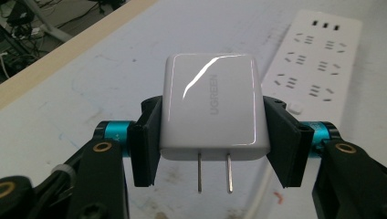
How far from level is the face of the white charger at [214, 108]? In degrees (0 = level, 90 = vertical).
9°
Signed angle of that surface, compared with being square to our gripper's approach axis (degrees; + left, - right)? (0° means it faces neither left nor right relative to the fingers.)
4
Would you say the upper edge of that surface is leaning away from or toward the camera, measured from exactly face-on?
away from the camera
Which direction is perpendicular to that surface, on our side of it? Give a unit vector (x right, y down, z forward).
[-0.05, -0.44, -0.90]
